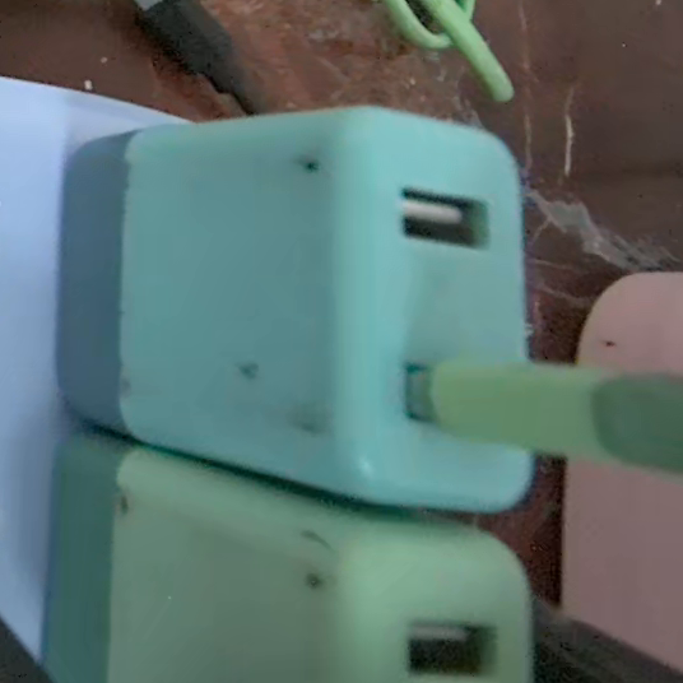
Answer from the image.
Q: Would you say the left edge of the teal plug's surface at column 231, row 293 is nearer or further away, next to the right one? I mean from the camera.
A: Further away
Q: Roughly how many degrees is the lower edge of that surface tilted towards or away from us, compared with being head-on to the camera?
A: 5 degrees towards us
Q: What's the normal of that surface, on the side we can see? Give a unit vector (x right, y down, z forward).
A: (-0.60, -0.05, -0.80)
